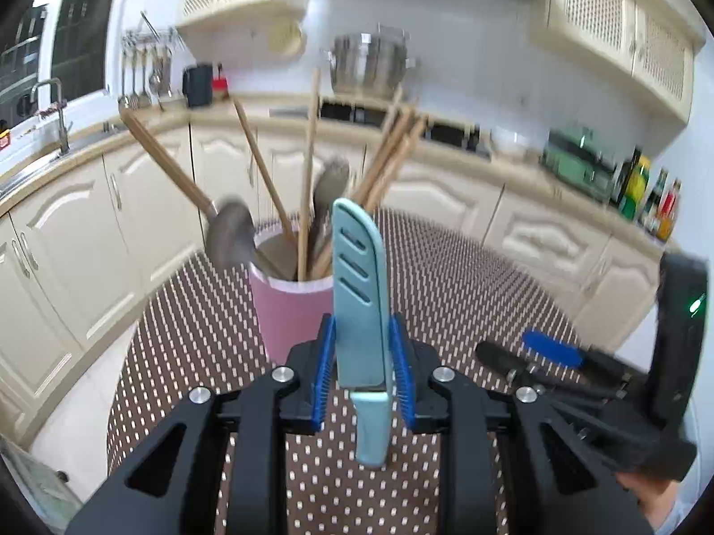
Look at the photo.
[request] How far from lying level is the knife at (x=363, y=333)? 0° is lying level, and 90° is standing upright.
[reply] 61 deg
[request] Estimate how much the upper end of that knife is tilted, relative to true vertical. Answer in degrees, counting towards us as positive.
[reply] -23
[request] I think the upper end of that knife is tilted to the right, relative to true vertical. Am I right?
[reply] No
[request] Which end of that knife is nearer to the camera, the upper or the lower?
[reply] Upper
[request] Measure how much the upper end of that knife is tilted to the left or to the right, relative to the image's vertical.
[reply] 5 deg left
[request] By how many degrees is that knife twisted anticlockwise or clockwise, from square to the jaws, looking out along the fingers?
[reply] 5 deg anticlockwise
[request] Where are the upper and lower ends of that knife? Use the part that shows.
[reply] (x=350, y=197) and (x=376, y=467)
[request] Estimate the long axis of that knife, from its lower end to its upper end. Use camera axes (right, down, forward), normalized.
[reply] [-0.09, -0.97, -0.22]
